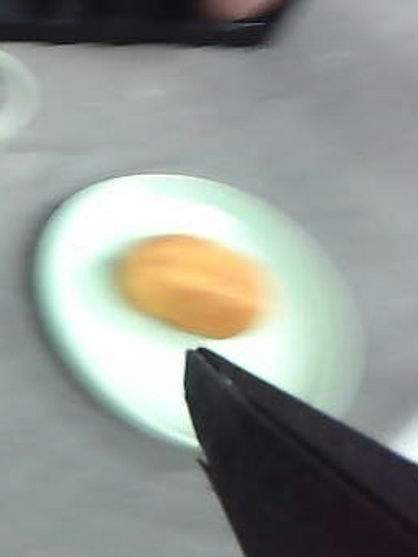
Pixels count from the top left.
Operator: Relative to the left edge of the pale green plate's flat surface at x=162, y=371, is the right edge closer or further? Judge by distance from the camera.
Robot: Further
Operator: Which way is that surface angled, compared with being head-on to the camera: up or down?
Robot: Up
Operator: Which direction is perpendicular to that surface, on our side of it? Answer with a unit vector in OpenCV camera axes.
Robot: x=0.44, y=-0.50, z=-0.75
